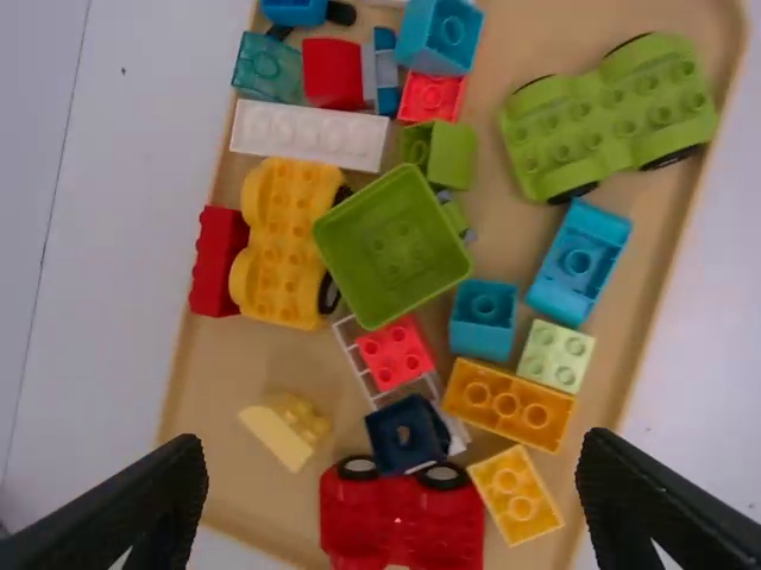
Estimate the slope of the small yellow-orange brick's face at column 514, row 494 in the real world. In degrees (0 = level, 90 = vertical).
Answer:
4 degrees
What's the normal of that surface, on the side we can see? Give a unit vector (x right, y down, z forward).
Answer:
[-0.22, -0.02, -0.97]
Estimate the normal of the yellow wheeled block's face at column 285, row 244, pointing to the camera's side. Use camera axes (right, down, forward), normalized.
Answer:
[-0.37, 0.06, -0.93]
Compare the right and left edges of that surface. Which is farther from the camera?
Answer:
left
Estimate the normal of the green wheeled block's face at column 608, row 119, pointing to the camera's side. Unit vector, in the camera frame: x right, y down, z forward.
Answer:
[-0.26, 0.00, -0.97]
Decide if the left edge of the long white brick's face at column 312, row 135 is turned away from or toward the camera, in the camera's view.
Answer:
away
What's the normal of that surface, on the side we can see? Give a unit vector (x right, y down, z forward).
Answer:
[-0.27, 0.23, -0.94]
